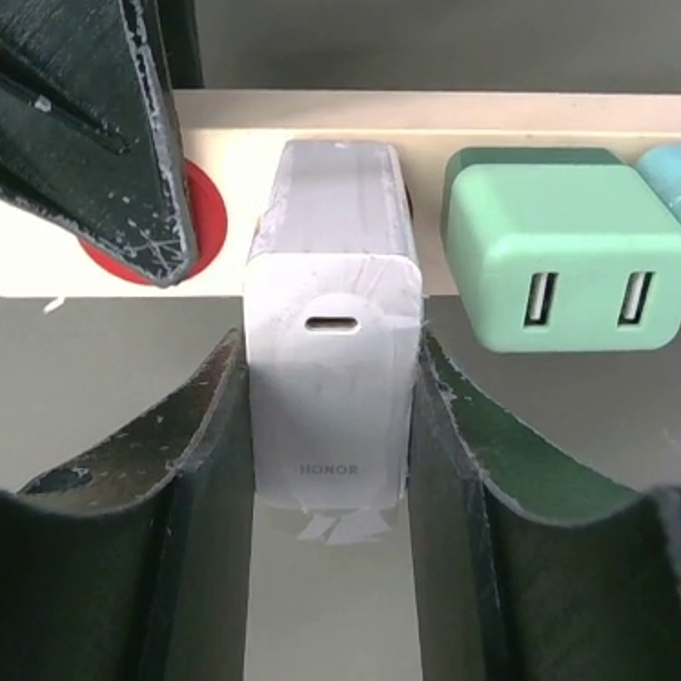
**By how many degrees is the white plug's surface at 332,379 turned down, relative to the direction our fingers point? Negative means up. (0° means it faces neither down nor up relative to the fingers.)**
-25

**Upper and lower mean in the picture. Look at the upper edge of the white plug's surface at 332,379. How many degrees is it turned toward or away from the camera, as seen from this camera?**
Toward by 35 deg

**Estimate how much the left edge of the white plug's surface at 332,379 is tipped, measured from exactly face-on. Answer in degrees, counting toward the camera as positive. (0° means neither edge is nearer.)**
-2

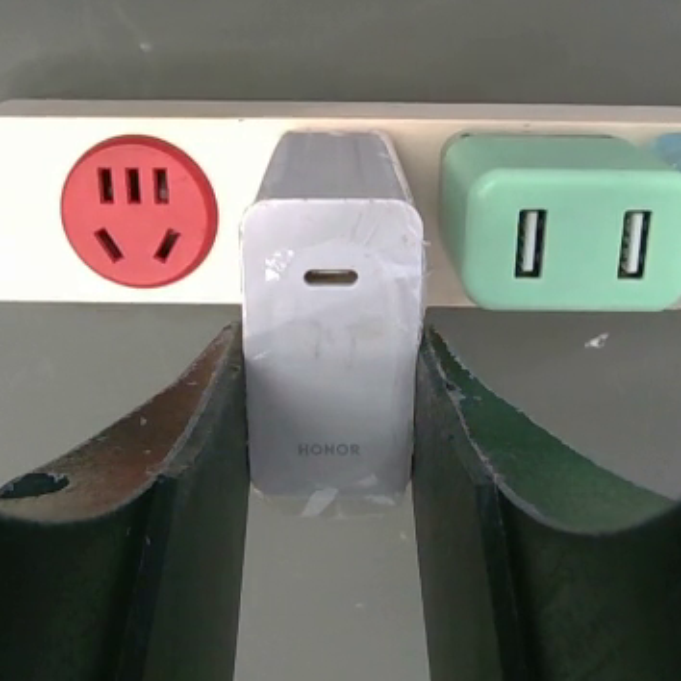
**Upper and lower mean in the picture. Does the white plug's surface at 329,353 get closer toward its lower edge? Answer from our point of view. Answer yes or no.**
No

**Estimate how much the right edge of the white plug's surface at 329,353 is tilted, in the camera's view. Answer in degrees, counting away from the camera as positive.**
0

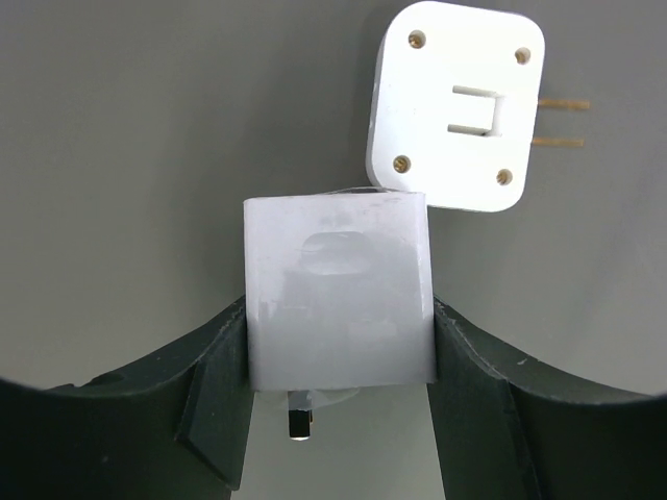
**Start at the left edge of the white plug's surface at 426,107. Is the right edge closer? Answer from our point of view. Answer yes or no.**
No

